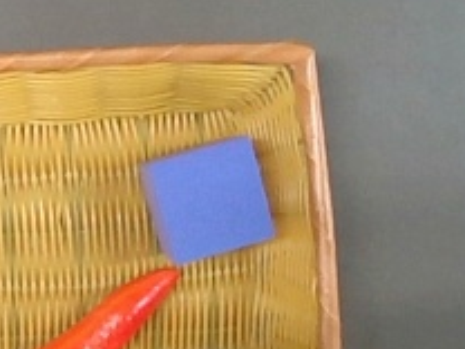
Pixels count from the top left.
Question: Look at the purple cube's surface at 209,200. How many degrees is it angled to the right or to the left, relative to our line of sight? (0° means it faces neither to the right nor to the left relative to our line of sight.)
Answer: 8 degrees right

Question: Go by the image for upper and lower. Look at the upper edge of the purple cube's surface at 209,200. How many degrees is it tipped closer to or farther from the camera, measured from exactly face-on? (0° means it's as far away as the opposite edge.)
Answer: 1 degree closer

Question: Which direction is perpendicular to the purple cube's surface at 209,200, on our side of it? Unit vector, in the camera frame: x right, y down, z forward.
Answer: (0.17, 0.00, -0.98)

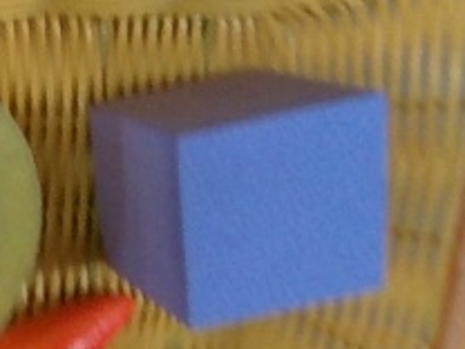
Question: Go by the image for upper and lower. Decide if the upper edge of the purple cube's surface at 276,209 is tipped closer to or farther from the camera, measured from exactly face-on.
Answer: closer

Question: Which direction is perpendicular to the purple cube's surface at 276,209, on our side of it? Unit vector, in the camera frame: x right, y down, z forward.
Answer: (0.48, 0.21, -0.85)

